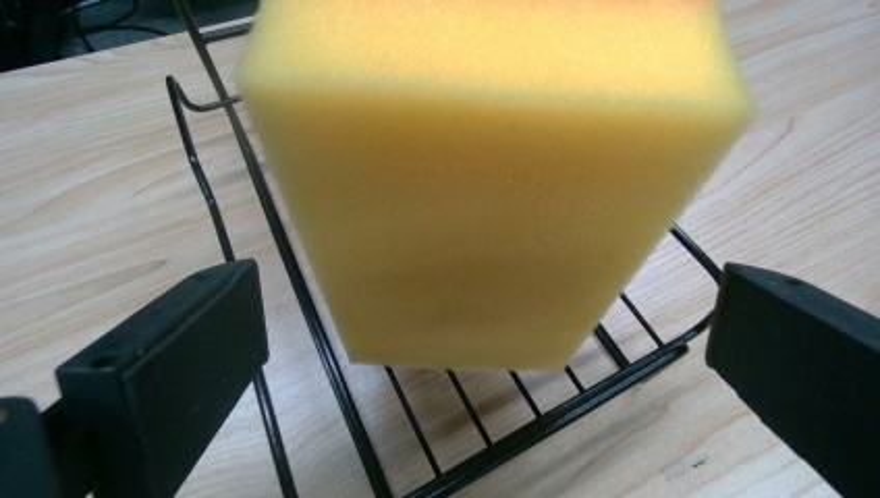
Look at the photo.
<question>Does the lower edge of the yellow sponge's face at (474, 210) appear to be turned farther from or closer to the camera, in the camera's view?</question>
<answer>Farther.</answer>
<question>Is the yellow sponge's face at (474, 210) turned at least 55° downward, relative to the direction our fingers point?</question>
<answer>No.</answer>
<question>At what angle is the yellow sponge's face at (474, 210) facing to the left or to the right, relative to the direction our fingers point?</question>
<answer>3° left.</answer>
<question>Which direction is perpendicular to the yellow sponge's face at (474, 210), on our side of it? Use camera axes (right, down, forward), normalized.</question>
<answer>(-0.04, 0.83, -0.55)</answer>
